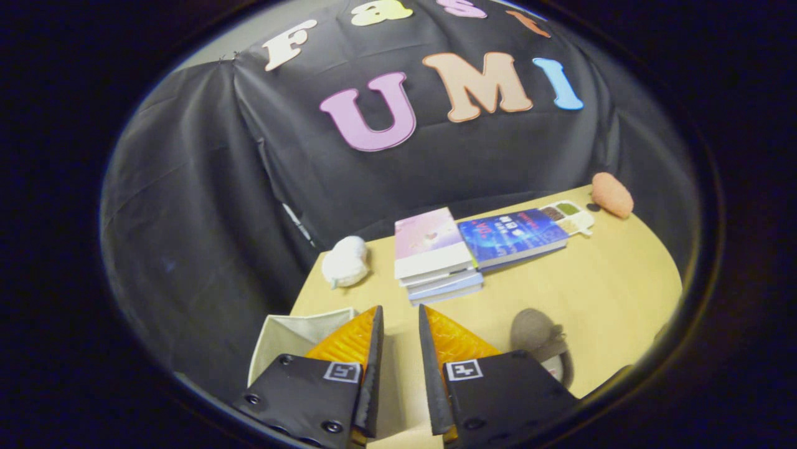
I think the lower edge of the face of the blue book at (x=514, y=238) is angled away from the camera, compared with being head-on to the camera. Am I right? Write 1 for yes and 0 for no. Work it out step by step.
Normal (right, down, forward): x=-0.20, y=-0.83, z=-0.52
Result: 0
